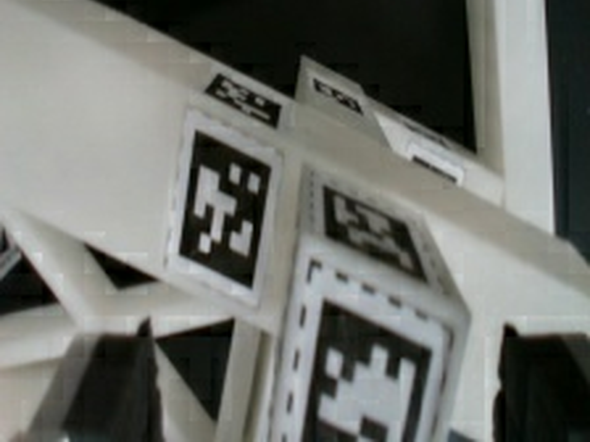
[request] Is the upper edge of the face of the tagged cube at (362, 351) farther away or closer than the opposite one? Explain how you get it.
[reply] Normal (right, down, forward): [-0.03, 0.32, -0.95]
Result: closer
